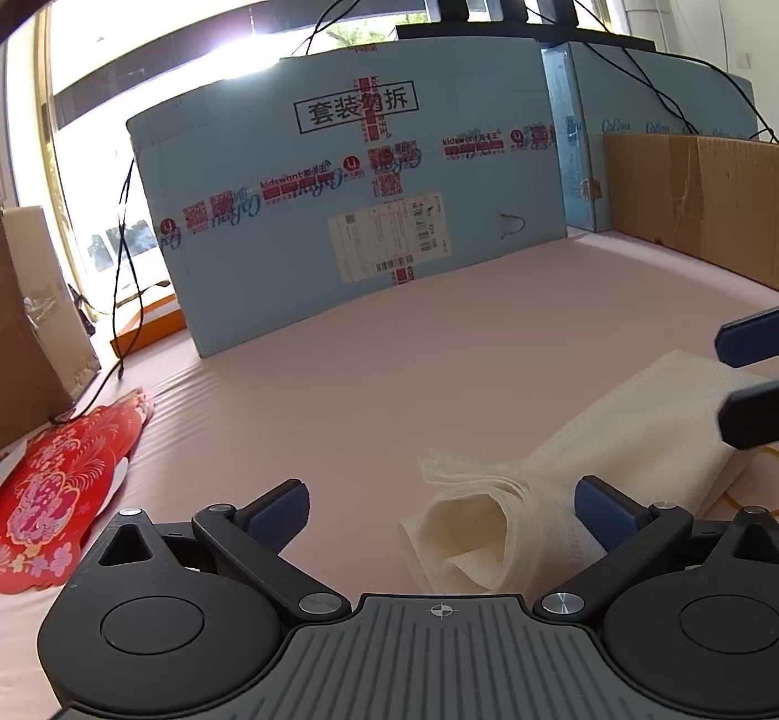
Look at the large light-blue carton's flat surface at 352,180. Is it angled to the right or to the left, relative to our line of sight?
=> right
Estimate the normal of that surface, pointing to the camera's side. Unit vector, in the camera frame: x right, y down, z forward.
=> (0.28, 0.36, -0.89)
